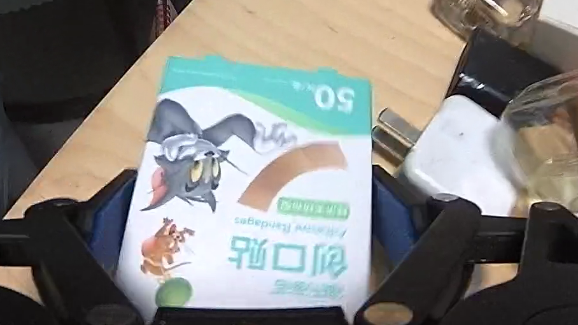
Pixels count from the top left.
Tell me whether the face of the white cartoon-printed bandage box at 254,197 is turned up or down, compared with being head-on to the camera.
up

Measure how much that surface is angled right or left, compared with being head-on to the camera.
right by 3 degrees

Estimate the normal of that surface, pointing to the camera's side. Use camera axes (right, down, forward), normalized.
[0.12, -0.46, -0.88]

